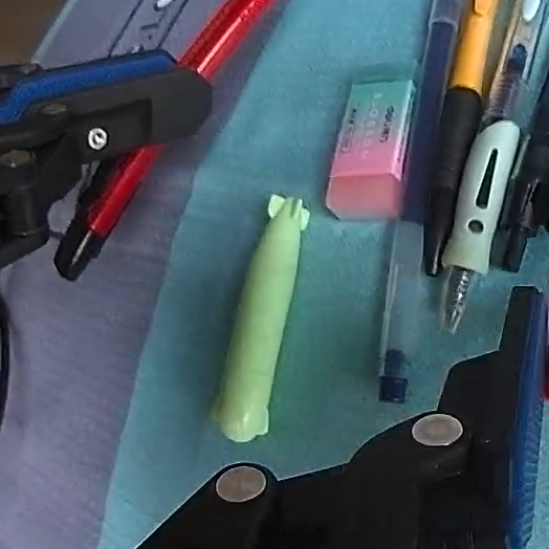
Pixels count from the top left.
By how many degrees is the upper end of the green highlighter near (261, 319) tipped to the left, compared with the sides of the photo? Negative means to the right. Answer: -13
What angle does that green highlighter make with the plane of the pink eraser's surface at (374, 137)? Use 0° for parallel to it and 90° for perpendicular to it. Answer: 1°
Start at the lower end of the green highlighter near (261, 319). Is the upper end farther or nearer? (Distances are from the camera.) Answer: farther
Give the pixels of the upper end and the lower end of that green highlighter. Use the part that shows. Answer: (292, 197) and (236, 442)
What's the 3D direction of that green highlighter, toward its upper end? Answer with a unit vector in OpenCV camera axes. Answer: (0.26, -0.93, 0.24)
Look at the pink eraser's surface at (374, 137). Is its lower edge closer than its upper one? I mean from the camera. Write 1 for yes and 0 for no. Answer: 1
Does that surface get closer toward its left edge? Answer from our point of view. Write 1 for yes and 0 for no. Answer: 0
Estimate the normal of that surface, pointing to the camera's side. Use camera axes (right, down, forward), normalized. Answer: (-0.53, -0.37, -0.76)
